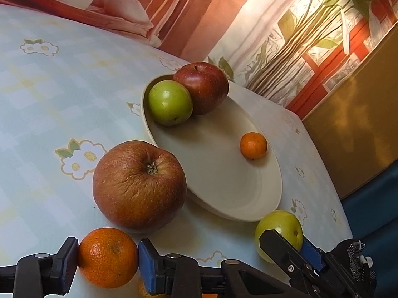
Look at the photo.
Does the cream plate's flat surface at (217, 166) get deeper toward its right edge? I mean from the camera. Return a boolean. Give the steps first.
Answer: Normal (right, down, forward): [0.57, -0.57, -0.59]
Result: true
